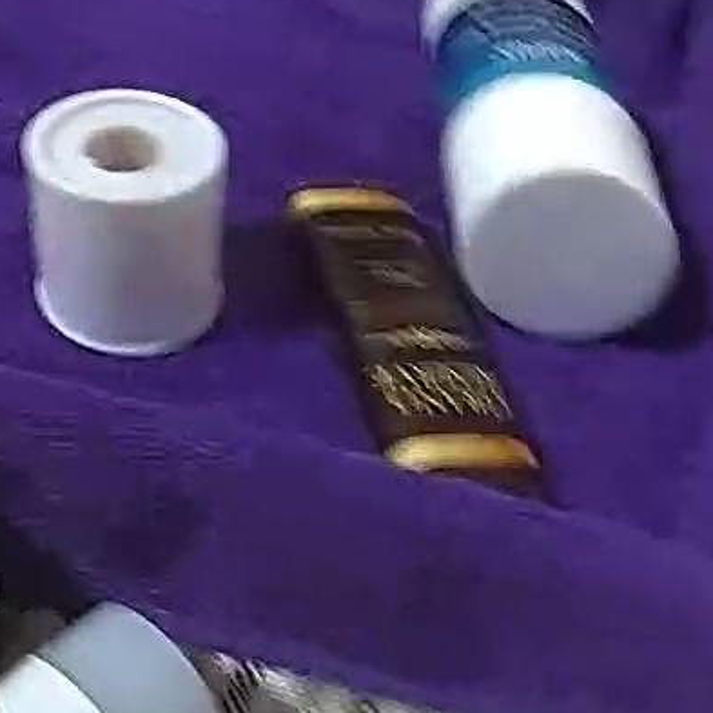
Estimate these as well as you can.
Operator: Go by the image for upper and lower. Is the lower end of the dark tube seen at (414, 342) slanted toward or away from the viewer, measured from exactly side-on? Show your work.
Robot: Ends: lower (491, 515); upper (328, 173)
Axis, upper to lower (right, down, forward): [0.29, 0.70, -0.65]
Result: toward
